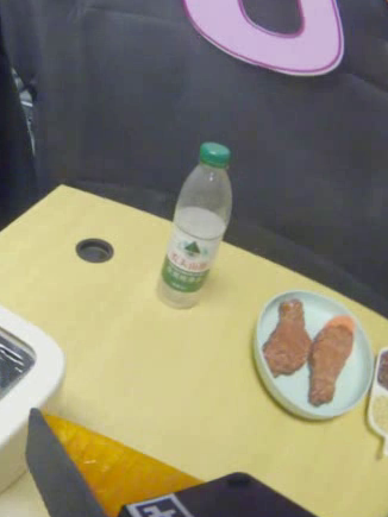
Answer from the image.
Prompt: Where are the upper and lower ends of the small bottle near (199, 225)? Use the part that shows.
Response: (216, 143) and (172, 306)

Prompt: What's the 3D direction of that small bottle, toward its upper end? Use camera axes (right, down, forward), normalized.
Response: x=0.26, y=-0.82, z=-0.51

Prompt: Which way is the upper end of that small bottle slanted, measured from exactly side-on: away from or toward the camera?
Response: Toward

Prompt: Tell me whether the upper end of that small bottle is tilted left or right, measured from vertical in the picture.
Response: Right

